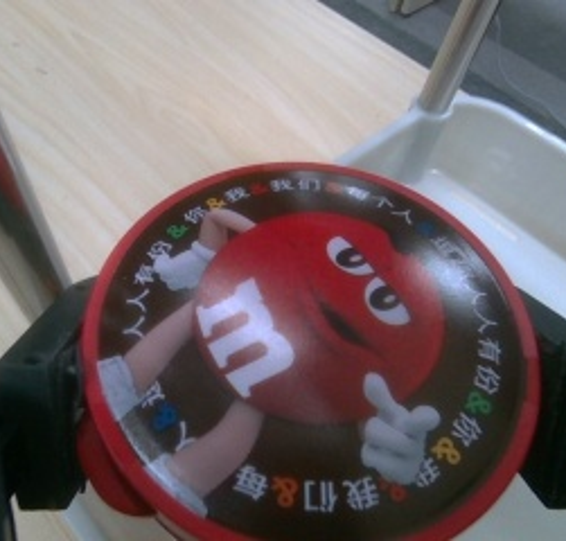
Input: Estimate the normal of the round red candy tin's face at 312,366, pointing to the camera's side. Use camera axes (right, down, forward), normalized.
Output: x=0.11, y=-0.52, z=-0.85
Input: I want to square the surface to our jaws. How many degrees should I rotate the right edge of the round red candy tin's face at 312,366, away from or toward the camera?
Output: Turn it toward the camera by 2°
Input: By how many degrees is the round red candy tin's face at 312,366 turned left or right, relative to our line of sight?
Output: Right by 10°
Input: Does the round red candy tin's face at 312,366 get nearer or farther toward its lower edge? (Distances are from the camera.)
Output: Nearer
